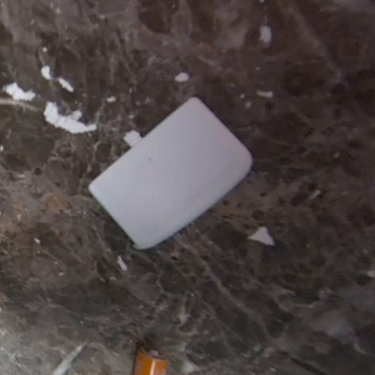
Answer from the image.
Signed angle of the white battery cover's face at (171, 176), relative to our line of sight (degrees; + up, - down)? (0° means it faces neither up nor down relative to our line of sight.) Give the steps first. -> Normal (right, down, forward): (0.44, 0.00, -0.90)
Result: 2
